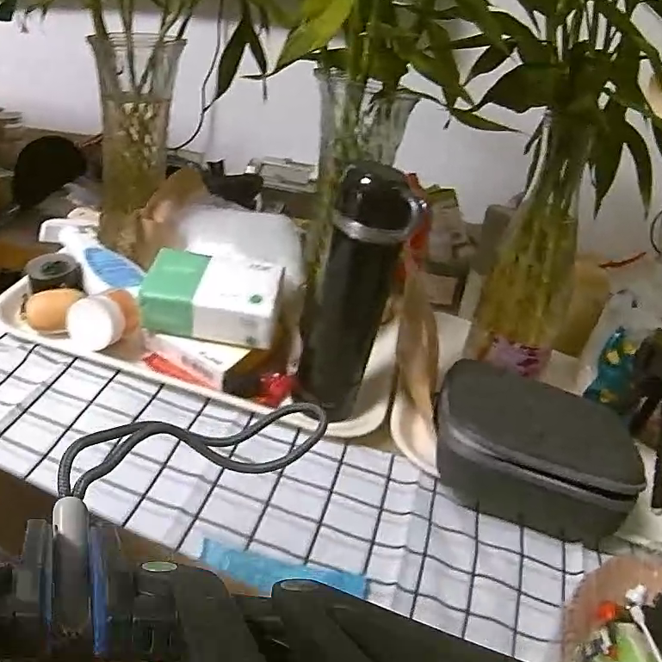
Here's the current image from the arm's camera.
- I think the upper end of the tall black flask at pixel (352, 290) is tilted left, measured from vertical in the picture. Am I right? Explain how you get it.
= Ends: upper (384, 165); lower (314, 415)
Result: Nope.
